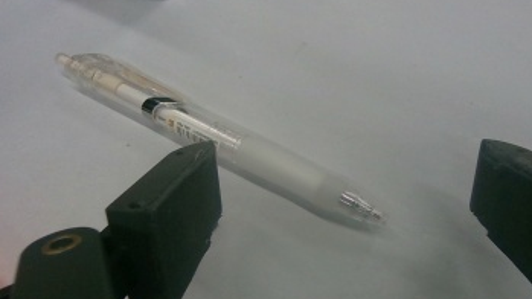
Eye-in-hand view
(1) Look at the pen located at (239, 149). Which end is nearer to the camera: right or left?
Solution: The right end
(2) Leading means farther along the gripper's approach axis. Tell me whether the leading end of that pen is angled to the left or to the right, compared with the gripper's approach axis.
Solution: To the left
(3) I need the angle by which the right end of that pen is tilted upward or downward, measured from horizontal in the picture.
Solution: Downward by 28 degrees
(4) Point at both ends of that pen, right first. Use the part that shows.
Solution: (382, 224) and (58, 54)
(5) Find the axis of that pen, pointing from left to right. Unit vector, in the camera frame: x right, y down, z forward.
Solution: (0.83, 0.43, -0.34)
